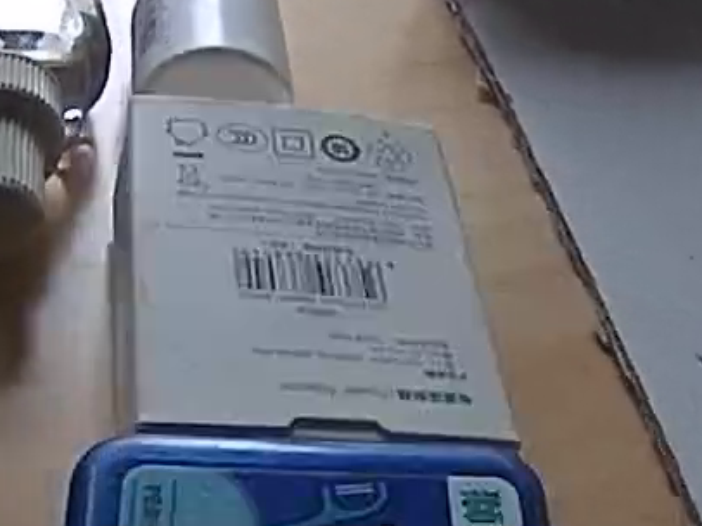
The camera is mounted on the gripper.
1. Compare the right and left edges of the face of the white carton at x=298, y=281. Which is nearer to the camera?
Left
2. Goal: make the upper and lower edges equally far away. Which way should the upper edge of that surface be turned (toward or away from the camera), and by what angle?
Turn it 47 degrees toward the camera
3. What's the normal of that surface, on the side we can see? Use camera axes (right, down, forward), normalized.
(0.19, -0.73, -0.66)
